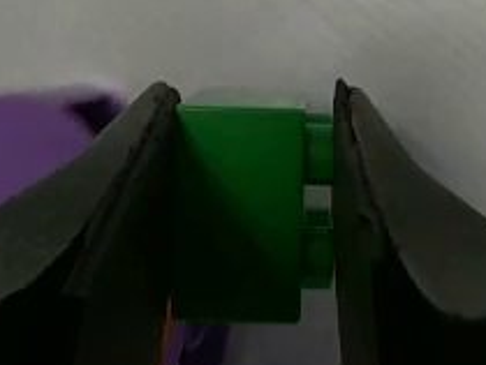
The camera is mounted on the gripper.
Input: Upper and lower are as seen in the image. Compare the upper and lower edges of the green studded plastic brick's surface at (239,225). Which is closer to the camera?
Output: upper
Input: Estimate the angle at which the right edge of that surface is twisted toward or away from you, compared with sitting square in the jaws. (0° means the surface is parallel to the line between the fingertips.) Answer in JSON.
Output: {"direction": "toward", "degrees": 2}
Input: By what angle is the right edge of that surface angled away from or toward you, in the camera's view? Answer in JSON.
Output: {"direction": "toward", "degrees": 5}
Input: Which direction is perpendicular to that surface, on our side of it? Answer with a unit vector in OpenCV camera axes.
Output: [-0.09, 0.24, -0.97]
